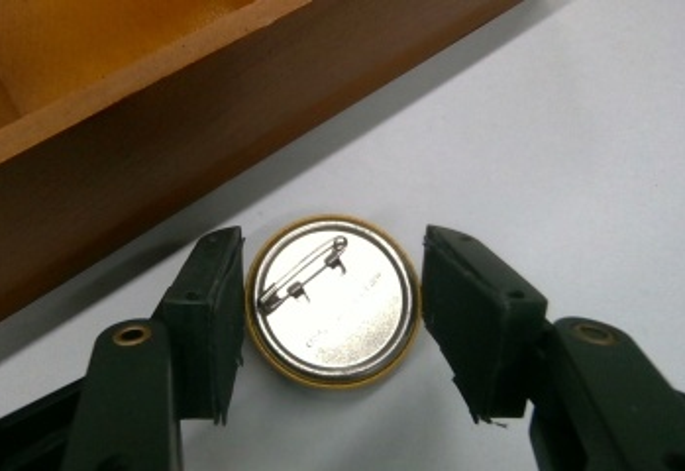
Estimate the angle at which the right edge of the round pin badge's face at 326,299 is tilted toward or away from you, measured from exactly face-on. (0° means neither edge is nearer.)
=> away from me by 5 deg
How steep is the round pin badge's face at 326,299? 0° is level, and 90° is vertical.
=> 5 deg
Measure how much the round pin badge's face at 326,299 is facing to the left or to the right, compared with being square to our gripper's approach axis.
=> to the right by 1 deg
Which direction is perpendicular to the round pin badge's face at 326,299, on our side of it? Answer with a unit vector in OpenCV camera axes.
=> [0.13, -0.28, -0.95]
